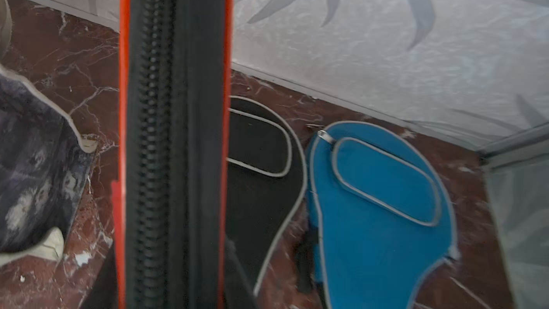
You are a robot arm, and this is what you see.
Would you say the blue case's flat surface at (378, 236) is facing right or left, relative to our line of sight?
right
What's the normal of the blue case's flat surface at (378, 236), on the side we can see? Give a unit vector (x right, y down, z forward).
x=0.35, y=-0.27, z=-0.90
